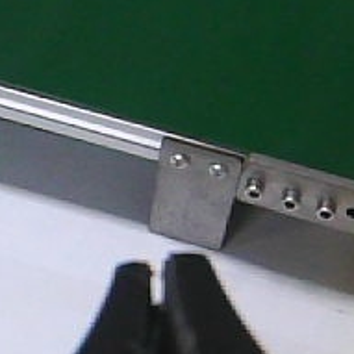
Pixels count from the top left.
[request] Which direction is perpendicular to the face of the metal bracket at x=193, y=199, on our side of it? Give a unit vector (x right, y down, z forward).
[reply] x=-0.28, y=0.78, z=-0.55
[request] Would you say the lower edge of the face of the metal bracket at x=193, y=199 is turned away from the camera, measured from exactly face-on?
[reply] Yes
